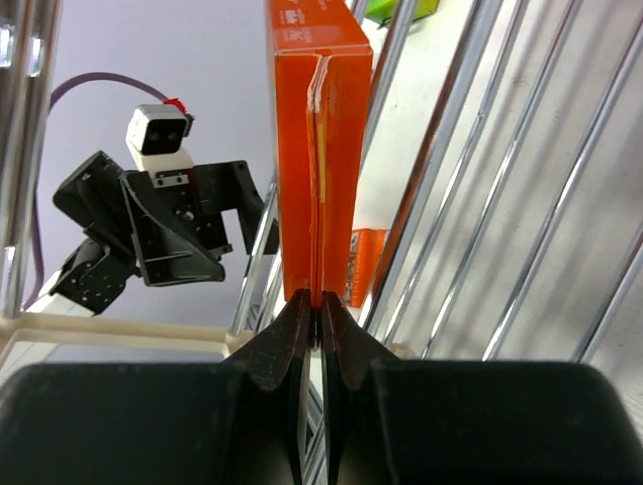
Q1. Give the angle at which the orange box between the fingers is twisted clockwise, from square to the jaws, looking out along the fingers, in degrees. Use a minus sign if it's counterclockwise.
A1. 1

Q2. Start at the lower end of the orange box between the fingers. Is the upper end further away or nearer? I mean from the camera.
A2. Nearer

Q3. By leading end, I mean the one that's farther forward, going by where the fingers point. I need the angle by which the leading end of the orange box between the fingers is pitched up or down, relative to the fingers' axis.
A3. Up by 74 degrees

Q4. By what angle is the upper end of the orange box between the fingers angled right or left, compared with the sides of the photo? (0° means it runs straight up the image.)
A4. Right by 2 degrees

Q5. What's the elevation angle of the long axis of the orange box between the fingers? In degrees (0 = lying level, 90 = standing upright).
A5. 21 degrees

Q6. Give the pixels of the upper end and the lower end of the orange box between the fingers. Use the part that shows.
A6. (323, 0) and (314, 306)

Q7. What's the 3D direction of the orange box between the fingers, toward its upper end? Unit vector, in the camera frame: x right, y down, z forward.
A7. [0.03, -0.83, -0.56]

